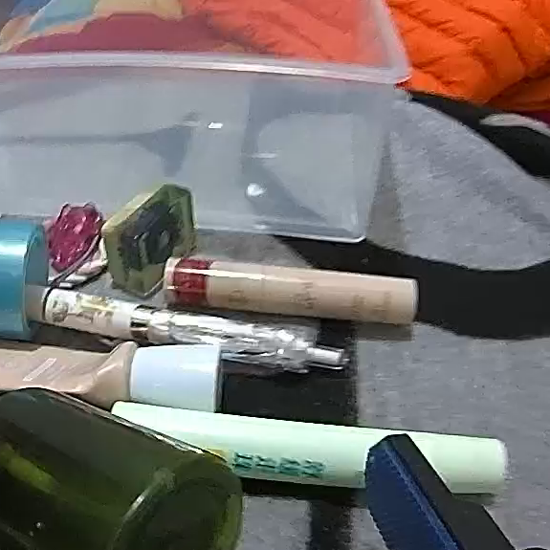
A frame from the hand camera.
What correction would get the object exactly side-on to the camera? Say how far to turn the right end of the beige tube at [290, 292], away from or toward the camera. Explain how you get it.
Ends: right [419, 303]; left [161, 281]
Axis, left to right (right, down, forward): [1.00, 0.08, 0.01]
Result: Turn it toward the camera by 2°
